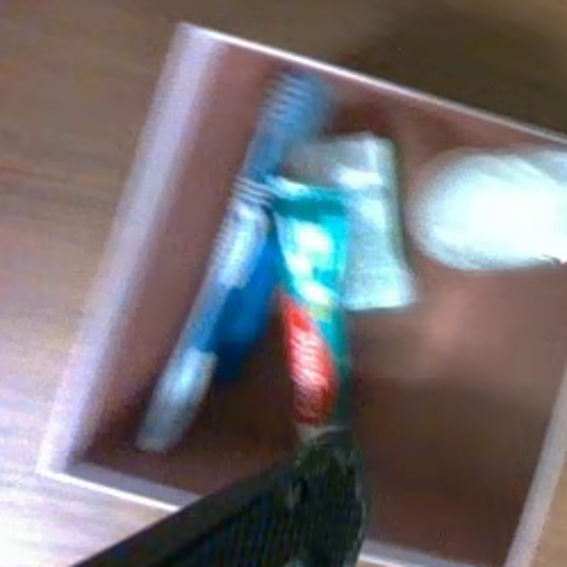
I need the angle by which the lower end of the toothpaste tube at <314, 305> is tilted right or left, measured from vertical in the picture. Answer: right by 2°
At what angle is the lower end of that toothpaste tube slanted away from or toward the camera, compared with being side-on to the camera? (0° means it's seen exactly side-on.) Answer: away by 24°
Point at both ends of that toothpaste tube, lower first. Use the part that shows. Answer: <319, 436> and <310, 178>
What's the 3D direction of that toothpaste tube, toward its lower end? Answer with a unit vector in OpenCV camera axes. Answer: [0.06, 0.93, 0.37]
